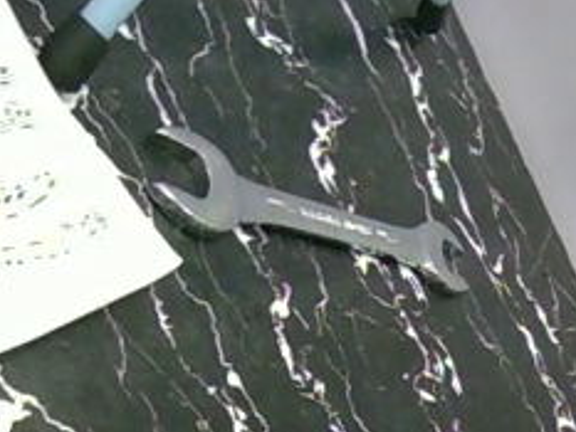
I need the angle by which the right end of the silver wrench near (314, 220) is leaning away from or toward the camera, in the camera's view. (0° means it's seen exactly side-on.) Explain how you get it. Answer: Ends: right (473, 261); left (145, 177)
Axis, left to right (right, down, forward): x=0.66, y=0.15, z=0.73
Result: Away by 50°.
